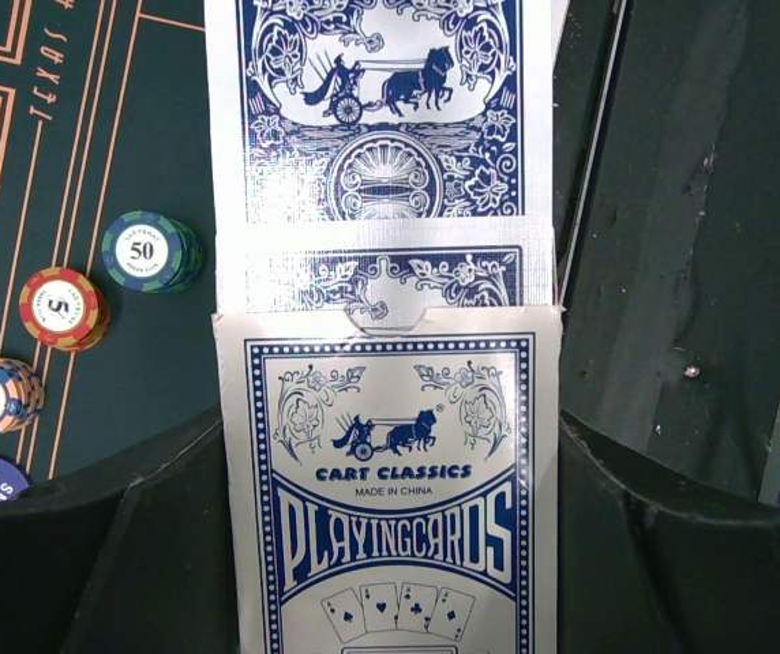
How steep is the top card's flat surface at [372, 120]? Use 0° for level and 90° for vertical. 2°
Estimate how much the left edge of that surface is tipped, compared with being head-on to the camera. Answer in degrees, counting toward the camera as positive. -4
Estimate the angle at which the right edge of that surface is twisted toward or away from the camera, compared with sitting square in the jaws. 1° away
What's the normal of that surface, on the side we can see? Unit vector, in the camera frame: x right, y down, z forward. x=-0.04, y=0.04, z=-1.00
